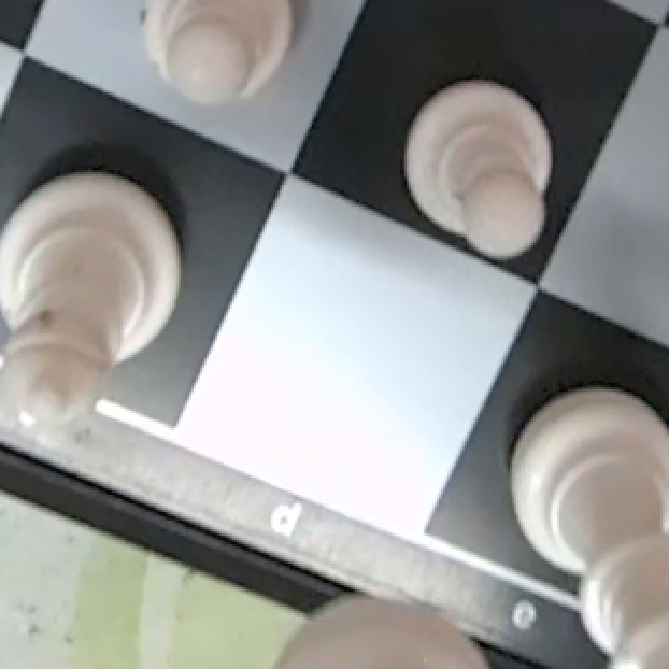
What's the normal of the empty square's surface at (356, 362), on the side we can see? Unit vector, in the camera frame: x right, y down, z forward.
(0.05, 0.39, -0.92)
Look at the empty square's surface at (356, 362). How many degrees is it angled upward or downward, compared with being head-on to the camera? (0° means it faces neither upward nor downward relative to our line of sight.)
Downward by 24 degrees
